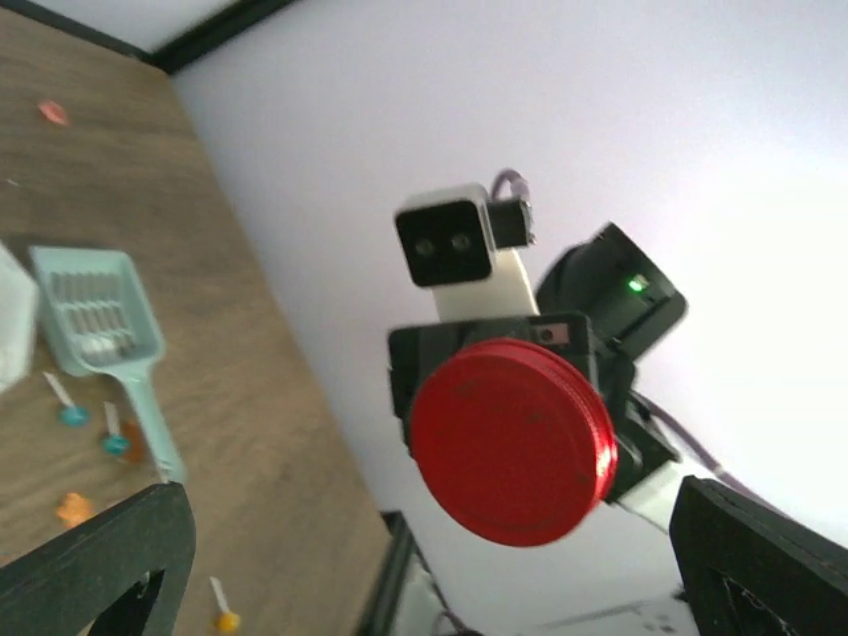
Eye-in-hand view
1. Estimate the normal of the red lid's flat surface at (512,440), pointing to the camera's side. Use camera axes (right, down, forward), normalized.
(-0.49, 0.17, -0.86)
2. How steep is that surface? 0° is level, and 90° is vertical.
72 deg
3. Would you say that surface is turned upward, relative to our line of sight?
no
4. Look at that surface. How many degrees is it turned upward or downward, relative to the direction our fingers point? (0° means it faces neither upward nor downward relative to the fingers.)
14 deg upward
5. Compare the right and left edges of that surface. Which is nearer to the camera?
the right edge
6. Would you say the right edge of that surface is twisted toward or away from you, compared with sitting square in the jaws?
toward me
